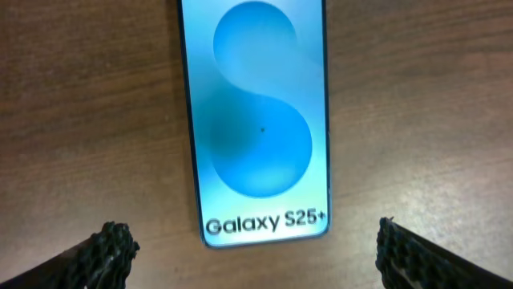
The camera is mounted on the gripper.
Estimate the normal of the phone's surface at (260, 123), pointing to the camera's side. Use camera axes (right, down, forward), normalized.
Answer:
(0.12, 0.11, -0.99)
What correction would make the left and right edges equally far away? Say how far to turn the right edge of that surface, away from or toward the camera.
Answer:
Turn it toward the camera by 8 degrees
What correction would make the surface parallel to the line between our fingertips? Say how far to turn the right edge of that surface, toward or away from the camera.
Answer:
Turn it toward the camera by 7 degrees
